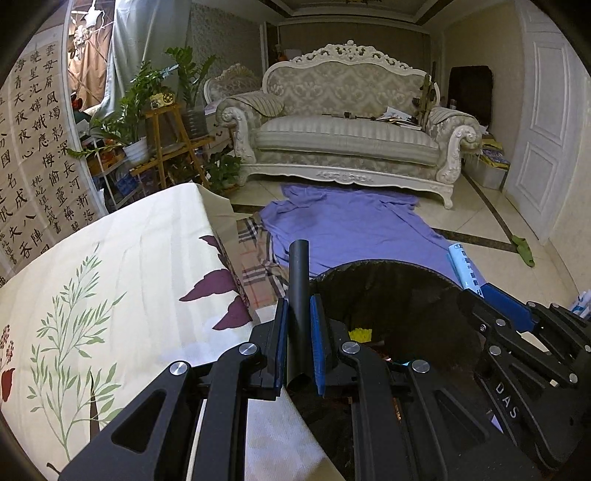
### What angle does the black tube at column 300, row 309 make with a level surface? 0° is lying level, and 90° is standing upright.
1 degree

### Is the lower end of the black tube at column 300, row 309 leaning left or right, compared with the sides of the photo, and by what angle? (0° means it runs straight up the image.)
1 degree right

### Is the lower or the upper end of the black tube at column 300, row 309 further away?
the upper end

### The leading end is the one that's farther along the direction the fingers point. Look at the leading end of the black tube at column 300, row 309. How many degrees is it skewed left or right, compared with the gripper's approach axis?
1 degree left

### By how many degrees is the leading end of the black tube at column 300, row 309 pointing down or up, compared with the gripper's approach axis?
29 degrees up

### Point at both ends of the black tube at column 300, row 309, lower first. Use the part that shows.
column 301, row 378 and column 298, row 239

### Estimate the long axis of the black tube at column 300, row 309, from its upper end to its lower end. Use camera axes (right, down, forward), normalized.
(0.01, 0.67, -0.74)

